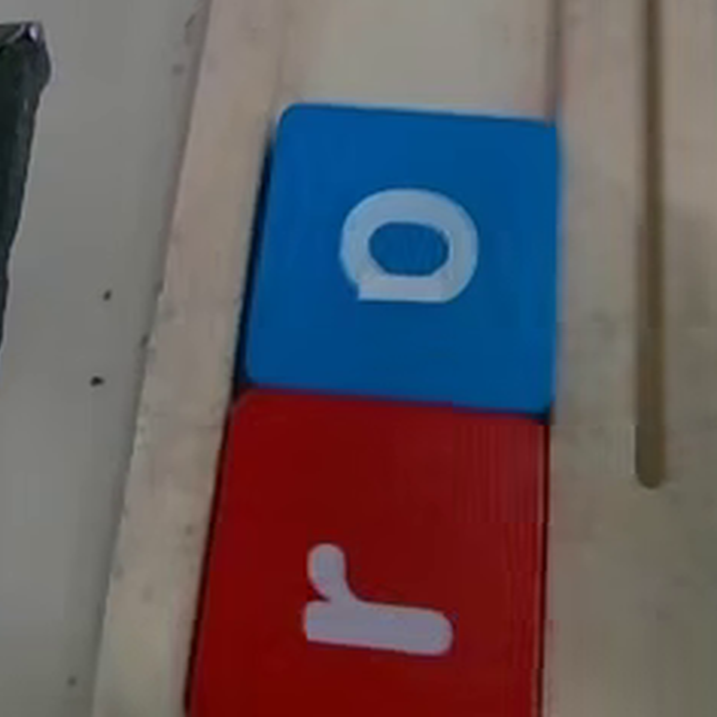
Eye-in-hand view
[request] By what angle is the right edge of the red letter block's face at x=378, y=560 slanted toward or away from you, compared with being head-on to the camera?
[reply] Toward by 1°
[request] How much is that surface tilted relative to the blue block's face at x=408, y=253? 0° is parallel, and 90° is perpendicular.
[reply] 1°
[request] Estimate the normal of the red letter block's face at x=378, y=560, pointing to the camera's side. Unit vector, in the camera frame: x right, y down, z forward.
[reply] x=-0.04, y=-0.19, z=-0.98
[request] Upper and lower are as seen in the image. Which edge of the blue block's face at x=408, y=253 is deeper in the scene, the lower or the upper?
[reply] Upper
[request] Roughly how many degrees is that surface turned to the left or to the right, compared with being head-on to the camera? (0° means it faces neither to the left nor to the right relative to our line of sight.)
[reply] Left by 1°
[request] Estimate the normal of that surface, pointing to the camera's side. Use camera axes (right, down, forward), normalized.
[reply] x=-0.06, y=-0.21, z=-0.98
